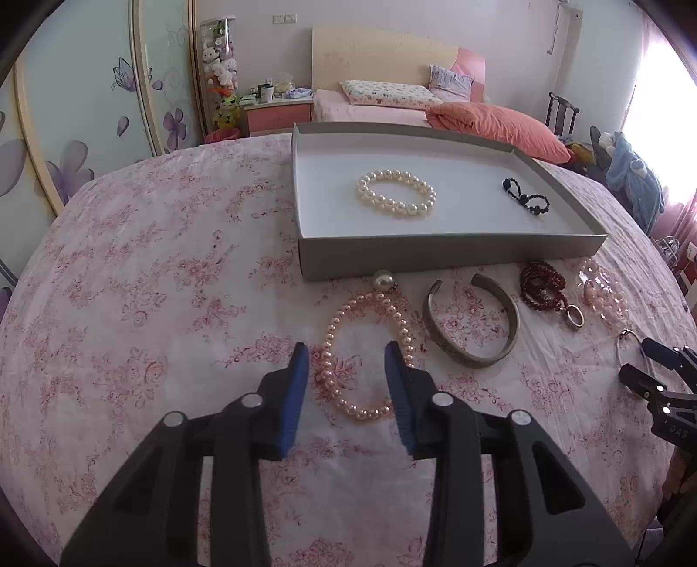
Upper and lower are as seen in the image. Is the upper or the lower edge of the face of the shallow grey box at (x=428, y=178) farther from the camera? upper
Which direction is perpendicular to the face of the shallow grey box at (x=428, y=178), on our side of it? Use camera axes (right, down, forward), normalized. [0.06, -0.61, -0.79]
